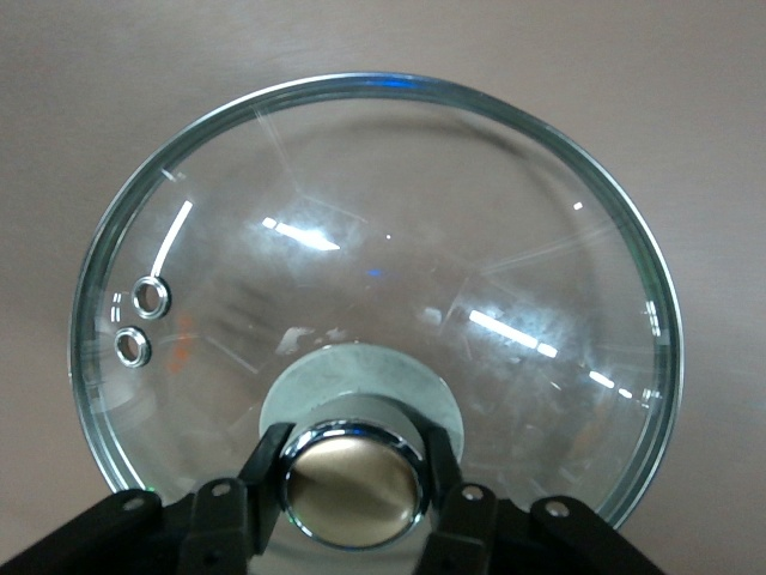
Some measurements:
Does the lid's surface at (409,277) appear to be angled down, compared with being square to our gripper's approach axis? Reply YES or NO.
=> YES
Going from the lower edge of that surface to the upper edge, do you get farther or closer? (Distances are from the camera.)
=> Closer.
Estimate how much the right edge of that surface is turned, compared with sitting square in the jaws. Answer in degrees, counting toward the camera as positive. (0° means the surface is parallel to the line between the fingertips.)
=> 2
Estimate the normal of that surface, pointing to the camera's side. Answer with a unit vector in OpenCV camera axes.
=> x=-0.03, y=0.22, z=-0.98
